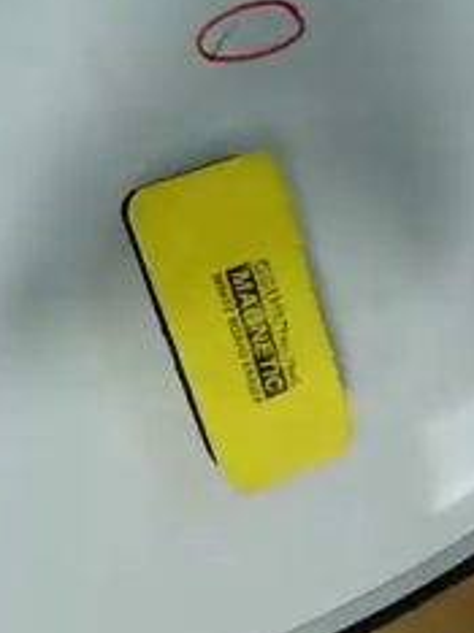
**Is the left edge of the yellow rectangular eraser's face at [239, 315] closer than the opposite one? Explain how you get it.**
Normal (right, down, forward): (0.26, 0.19, -0.95)
Result: Yes.

